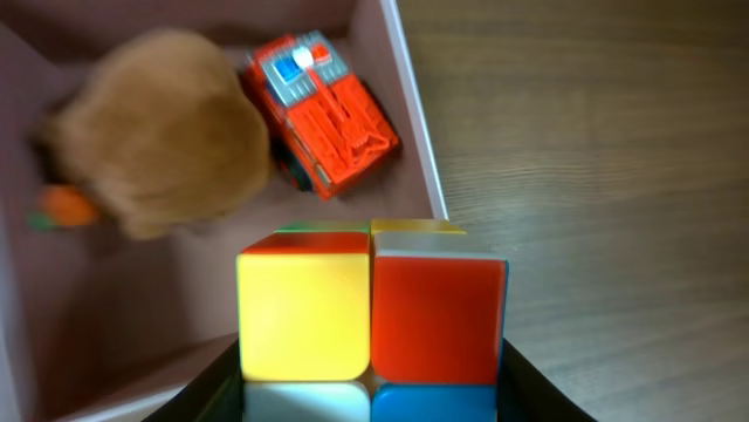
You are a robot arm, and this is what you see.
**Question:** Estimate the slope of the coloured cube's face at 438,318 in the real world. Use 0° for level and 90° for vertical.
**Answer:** 19 degrees.

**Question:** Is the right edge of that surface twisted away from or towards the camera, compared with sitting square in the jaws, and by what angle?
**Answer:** 0 degrees.

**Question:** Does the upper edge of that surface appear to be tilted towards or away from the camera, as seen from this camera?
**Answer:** Towards the camera.

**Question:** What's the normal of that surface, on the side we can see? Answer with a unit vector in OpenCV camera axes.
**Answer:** (-0.01, 0.10, -1.00)

